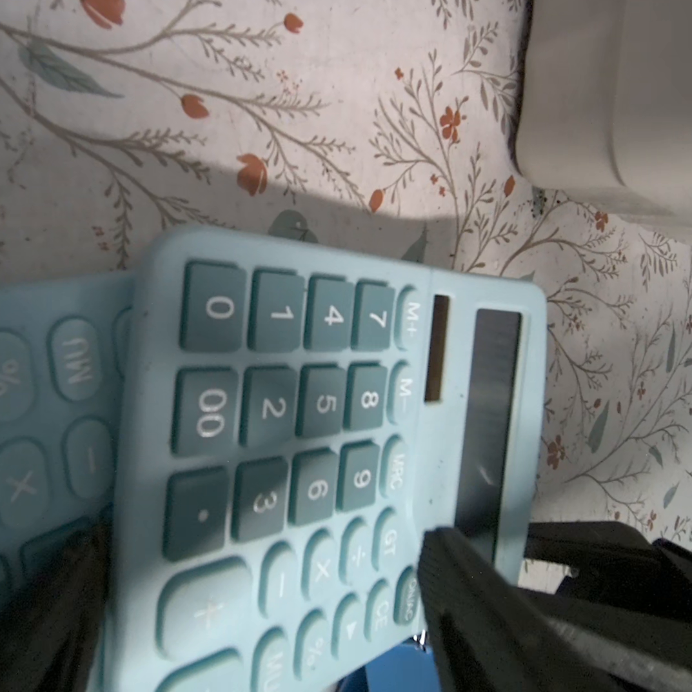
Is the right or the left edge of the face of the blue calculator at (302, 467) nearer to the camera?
the left edge
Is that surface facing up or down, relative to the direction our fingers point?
up
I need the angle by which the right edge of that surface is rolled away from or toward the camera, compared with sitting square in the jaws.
away from the camera by 30°
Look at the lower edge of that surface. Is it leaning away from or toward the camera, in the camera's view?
away from the camera
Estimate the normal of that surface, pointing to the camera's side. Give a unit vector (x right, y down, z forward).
[0.65, 0.13, -0.74]
